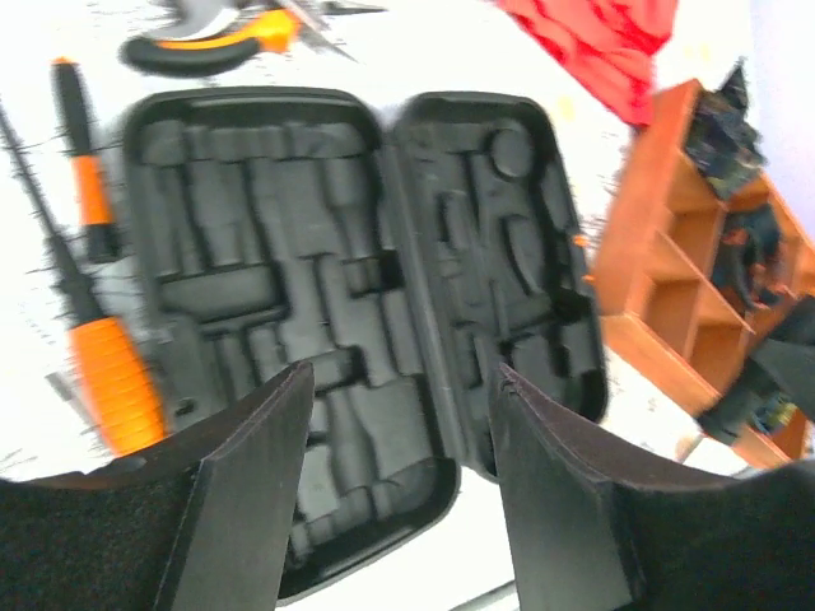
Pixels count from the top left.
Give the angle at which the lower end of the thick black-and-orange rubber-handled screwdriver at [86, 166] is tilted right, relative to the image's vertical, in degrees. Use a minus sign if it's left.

13

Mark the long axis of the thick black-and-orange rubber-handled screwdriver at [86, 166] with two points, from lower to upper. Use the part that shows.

[108, 262] and [60, 57]

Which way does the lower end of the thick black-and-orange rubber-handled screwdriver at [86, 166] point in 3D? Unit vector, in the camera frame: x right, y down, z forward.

x=0.22, y=0.98, z=0.00

